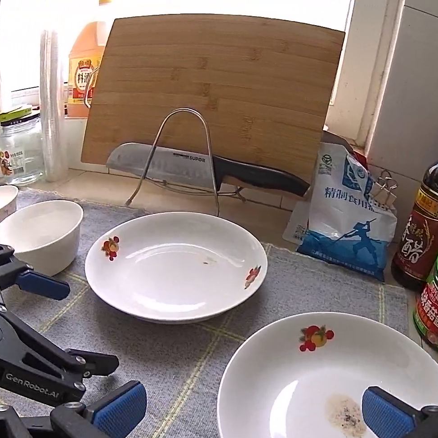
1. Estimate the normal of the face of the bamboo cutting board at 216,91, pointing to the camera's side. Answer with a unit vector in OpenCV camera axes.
[-0.27, 0.12, -0.95]
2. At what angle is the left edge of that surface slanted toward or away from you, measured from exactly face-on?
17 degrees away from me
